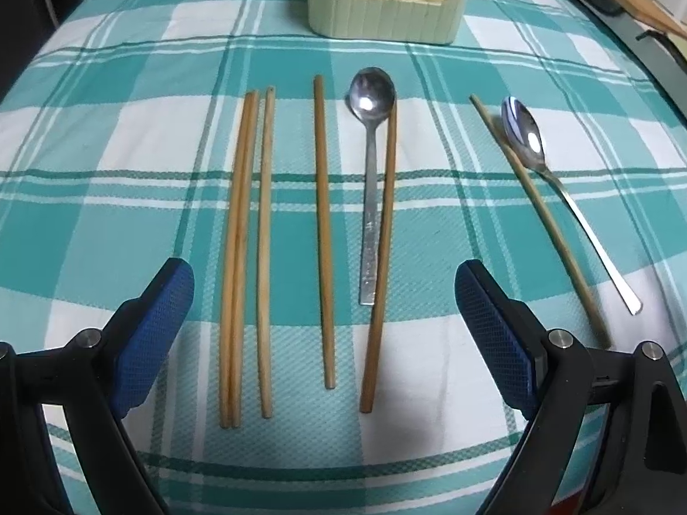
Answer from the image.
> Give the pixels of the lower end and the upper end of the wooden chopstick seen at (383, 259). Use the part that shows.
(365, 413) and (393, 103)
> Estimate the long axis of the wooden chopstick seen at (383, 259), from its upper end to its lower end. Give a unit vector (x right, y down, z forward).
x=-0.13, y=0.90, z=-0.42
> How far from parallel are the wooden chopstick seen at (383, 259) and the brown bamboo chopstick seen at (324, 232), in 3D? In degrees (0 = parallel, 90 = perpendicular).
11°
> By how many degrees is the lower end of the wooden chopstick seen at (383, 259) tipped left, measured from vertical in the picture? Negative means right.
5
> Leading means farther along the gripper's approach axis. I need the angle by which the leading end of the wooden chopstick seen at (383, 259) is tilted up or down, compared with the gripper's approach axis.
36° up
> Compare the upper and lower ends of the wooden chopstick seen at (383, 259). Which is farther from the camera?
upper
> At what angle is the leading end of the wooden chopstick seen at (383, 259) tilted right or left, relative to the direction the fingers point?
12° right
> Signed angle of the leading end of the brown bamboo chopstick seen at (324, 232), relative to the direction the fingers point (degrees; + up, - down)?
36
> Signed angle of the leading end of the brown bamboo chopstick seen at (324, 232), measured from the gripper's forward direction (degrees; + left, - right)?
2
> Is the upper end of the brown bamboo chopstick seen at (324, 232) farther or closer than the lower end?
farther
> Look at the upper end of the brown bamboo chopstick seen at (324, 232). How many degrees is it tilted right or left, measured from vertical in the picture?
2° left
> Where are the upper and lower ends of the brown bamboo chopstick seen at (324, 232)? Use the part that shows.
(318, 75) and (330, 388)
